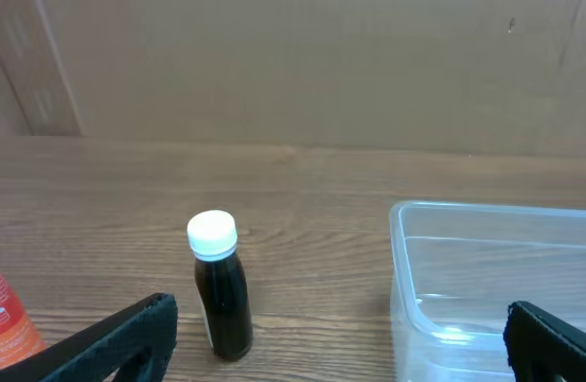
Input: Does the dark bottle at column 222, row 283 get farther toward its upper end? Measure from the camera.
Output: no
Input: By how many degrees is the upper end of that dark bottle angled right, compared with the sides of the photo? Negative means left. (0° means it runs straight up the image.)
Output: -10
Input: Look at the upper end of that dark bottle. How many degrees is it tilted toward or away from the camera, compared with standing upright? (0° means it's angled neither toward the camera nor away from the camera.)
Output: away from the camera by 10 degrees
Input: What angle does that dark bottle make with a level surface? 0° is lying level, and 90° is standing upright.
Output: 80 degrees
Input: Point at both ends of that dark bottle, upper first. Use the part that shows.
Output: column 210, row 210 and column 235, row 360
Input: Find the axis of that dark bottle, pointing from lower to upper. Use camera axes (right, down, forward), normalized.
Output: (-0.06, -0.93, -0.35)
